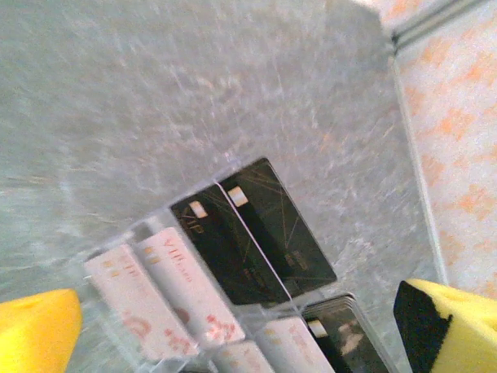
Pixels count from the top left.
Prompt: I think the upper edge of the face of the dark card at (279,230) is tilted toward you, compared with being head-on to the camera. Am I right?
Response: Yes.

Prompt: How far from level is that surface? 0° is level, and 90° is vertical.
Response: 54°.

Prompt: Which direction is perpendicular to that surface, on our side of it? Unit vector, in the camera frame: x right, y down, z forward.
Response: [-0.16, 0.27, -0.95]

